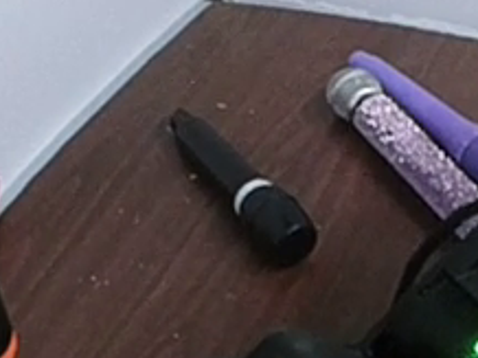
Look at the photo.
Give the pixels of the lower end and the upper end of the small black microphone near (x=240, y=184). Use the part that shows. (x=306, y=257) and (x=174, y=112)
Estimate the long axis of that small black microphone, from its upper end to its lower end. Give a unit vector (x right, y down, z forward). [0.42, 0.46, -0.78]
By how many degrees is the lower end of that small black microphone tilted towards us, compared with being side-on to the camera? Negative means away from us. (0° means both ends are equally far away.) 52
